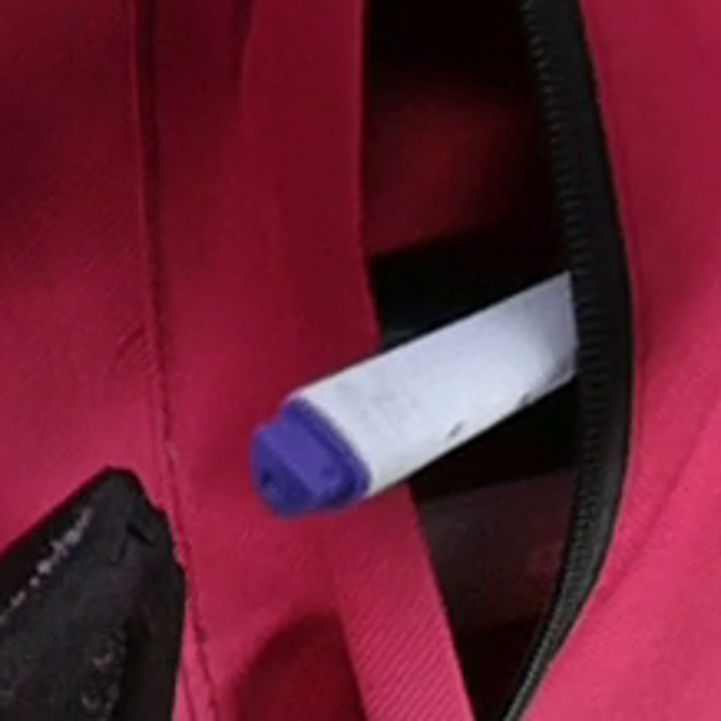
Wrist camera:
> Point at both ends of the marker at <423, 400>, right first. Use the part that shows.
<585, 306> and <258, 490>
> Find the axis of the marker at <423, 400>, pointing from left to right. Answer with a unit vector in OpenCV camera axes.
[0.74, -0.38, 0.55]
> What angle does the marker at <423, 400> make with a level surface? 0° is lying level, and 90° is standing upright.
30°
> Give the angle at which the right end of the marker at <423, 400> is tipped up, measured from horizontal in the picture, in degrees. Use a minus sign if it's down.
29
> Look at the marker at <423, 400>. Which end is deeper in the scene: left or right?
Right
